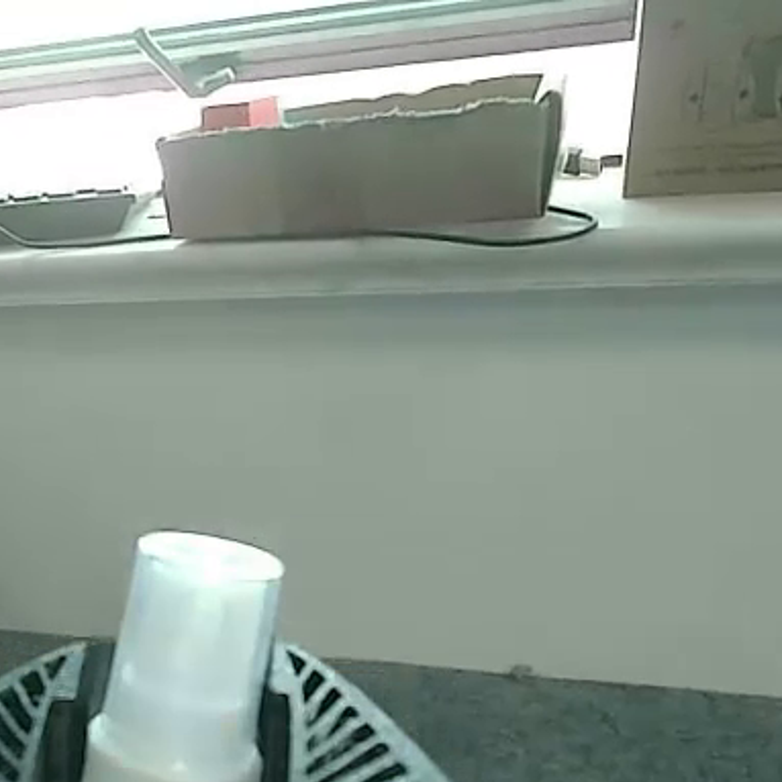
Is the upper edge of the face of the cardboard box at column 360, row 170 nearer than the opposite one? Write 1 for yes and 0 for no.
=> 1
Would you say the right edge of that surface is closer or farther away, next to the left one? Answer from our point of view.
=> closer
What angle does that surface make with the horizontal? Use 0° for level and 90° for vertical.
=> 85 degrees
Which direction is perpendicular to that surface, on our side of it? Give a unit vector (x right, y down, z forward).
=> (-0.25, 0.43, -0.87)
